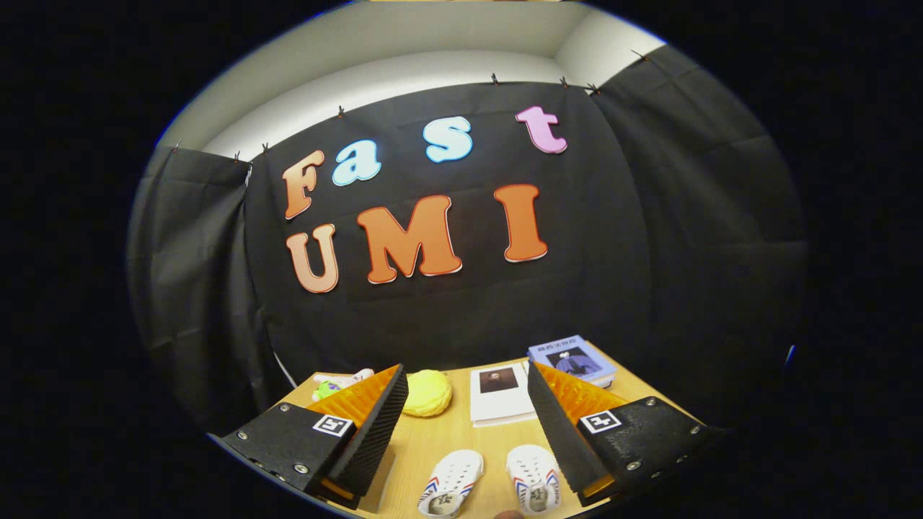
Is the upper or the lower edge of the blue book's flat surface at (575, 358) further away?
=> Upper.
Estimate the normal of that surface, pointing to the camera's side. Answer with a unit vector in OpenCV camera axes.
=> [-0.24, -0.97, -0.09]
